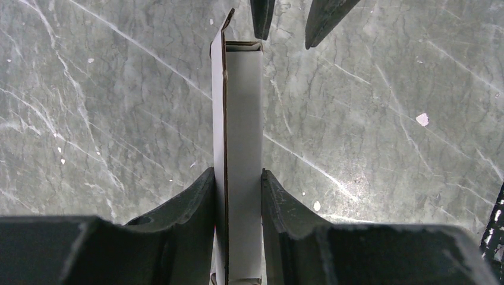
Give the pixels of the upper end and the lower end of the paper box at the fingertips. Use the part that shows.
(238, 9) and (240, 284)
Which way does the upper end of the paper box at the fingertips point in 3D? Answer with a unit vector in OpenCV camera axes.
[-0.01, -1.00, -0.03]
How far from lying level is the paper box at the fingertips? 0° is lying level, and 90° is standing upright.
5°.
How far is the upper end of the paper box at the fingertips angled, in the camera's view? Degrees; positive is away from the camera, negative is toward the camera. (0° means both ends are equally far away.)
-3
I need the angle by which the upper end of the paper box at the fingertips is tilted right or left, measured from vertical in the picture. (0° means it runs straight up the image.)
0°.
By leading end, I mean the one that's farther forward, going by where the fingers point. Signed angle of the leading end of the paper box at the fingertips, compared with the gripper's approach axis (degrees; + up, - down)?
41
